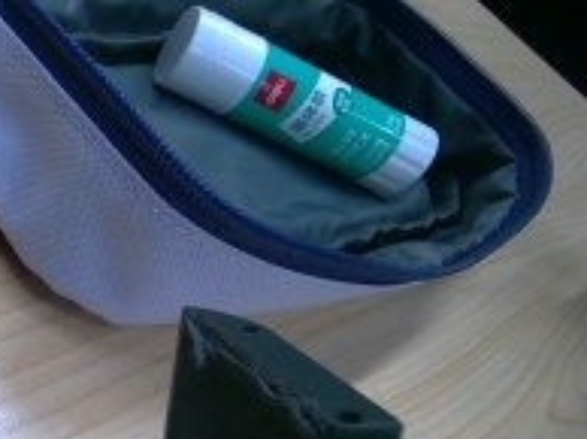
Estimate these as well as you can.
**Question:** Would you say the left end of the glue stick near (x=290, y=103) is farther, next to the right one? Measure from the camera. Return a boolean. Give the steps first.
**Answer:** Ends: left (x=167, y=39); right (x=424, y=173)
Axis, right to left (right, down, forward): x=-0.74, y=-0.41, z=-0.54
Result: false

